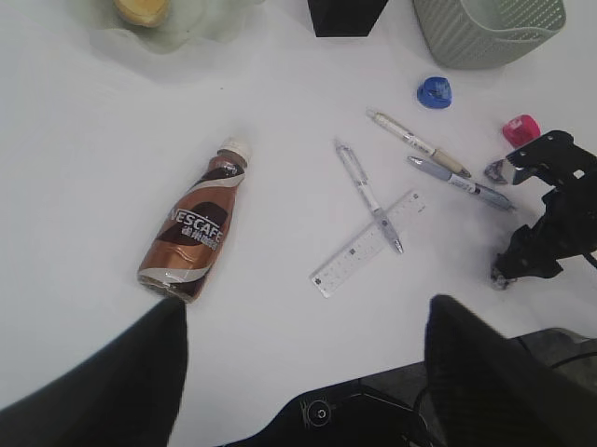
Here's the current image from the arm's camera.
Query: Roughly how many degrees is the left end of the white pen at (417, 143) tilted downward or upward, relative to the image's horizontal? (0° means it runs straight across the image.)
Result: 33 deg upward
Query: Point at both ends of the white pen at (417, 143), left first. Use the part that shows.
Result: (367, 110) and (470, 176)
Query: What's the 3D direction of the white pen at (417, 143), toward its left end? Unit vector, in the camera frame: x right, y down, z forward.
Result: (-0.85, -0.53, -0.05)
